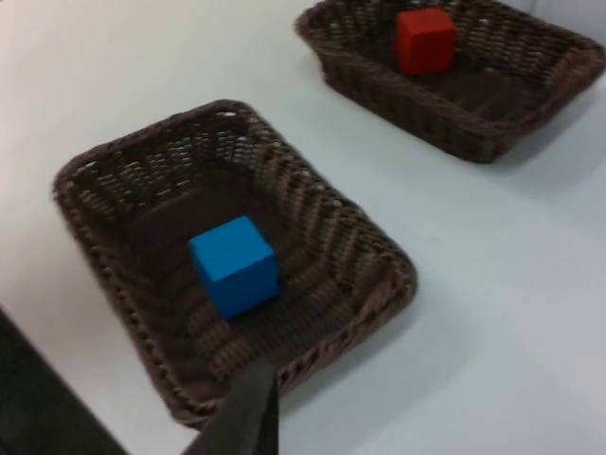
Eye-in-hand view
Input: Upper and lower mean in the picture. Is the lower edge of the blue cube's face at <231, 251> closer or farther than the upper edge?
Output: Closer.
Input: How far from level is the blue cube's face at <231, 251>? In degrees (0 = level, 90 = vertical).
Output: 2 degrees.
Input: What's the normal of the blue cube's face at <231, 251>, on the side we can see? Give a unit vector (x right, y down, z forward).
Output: (-0.03, -0.71, -0.71)
